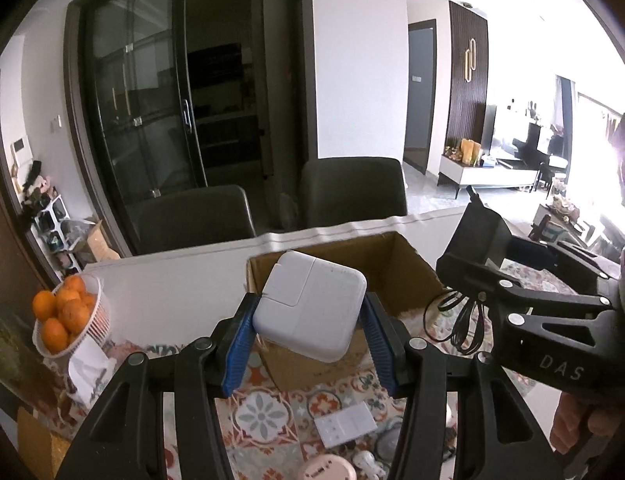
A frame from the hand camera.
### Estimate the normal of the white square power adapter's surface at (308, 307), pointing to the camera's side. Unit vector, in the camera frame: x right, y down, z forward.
[-0.01, -0.48, -0.88]

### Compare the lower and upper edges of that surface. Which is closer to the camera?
the lower edge

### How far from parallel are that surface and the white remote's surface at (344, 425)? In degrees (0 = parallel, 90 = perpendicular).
26 degrees

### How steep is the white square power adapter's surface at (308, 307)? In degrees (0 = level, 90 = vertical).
23 degrees

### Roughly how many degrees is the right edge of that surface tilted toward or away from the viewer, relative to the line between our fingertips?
toward the viewer by 2 degrees

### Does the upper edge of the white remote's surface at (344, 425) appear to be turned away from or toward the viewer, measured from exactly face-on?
away from the viewer

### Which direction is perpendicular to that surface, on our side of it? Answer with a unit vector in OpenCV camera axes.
[-0.06, -0.81, -0.58]

